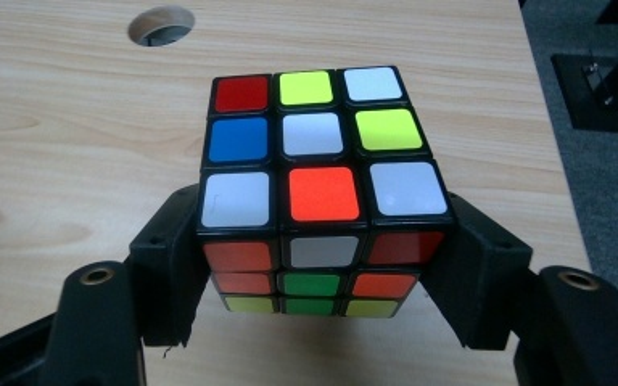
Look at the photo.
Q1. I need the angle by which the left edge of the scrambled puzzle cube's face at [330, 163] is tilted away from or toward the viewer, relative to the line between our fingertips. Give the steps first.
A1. Normal (right, down, forward): x=0.03, y=-0.53, z=-0.85
Line between the fingertips: x=0.99, y=0.01, z=0.10
Result: 4° away from the viewer

